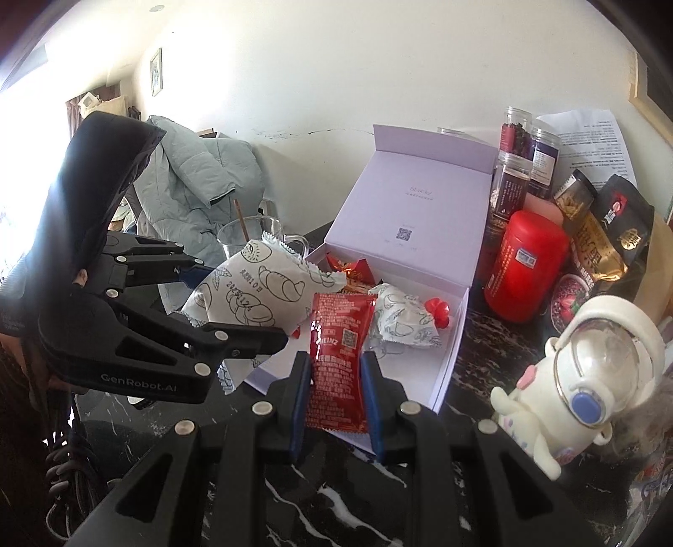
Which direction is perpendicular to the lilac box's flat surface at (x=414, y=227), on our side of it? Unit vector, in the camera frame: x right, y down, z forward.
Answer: (-0.26, -0.43, -0.87)
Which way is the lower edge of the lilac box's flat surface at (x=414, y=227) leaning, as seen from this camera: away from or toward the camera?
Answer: toward the camera
